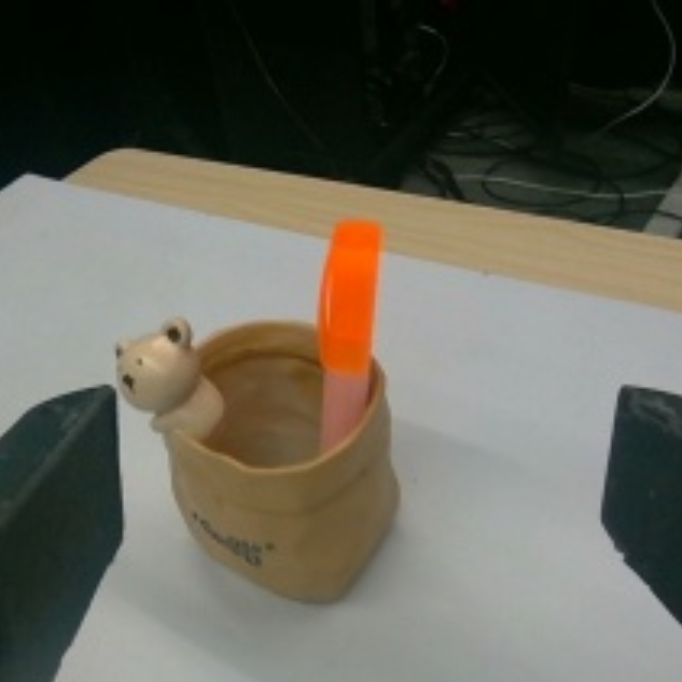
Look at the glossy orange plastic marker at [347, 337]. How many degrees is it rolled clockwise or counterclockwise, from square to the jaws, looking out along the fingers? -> 0 deg
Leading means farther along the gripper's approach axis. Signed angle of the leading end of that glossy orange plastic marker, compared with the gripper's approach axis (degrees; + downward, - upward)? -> 74
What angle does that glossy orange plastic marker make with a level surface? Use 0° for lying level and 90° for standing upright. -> 77 deg
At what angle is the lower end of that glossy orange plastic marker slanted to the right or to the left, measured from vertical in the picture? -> left by 3 deg
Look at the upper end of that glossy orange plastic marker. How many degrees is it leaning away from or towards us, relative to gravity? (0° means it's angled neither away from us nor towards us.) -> away by 9 deg
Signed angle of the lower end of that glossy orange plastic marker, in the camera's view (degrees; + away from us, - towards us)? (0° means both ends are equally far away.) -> 31
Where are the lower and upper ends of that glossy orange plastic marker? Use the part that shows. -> [340, 452] and [353, 220]
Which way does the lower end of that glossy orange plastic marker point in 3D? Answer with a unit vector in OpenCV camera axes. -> [-0.04, 0.86, 0.50]
